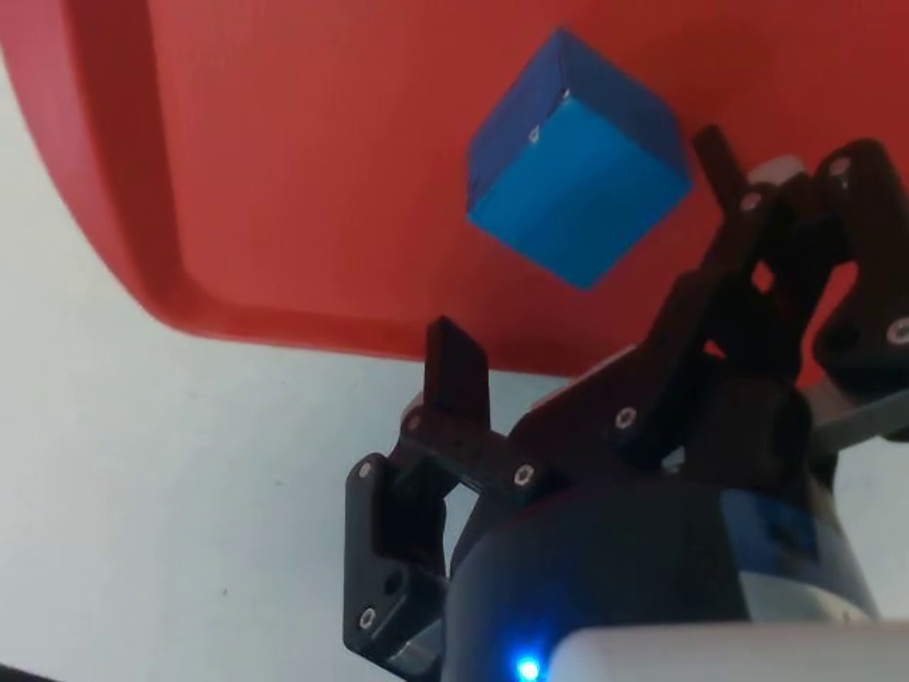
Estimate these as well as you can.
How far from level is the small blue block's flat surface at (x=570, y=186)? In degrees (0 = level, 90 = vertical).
4°

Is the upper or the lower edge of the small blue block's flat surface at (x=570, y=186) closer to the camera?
the upper edge

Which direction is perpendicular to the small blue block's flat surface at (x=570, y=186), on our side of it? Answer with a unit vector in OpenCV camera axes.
[-0.03, 0.74, -0.67]

